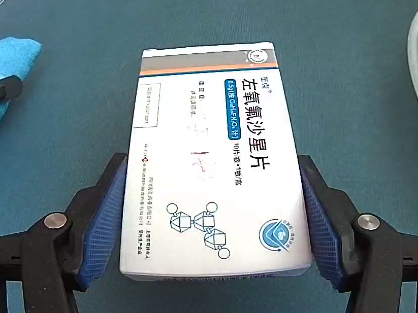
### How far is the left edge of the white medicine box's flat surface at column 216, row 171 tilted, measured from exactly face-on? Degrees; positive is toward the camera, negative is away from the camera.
-3

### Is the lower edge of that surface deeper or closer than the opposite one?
closer

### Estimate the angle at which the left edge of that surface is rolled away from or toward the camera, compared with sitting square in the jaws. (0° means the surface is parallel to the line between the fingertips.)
4 degrees away

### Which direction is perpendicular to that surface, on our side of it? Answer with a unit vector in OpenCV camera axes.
(-0.06, -0.42, -0.91)

